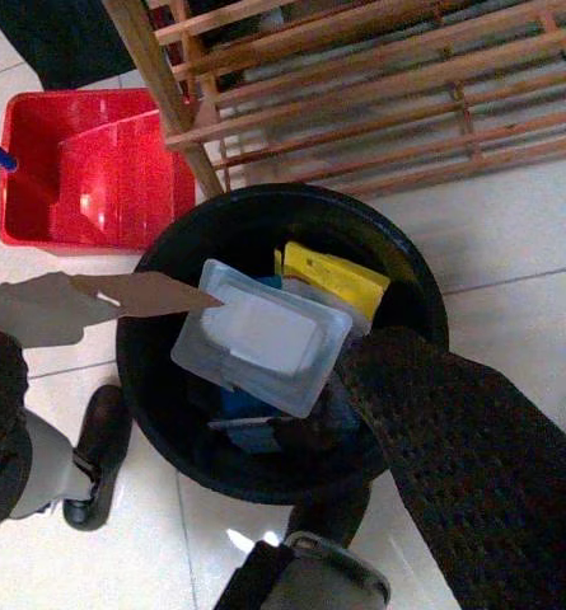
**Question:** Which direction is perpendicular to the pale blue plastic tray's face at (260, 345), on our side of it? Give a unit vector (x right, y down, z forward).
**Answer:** x=0.01, y=-0.06, z=-1.00

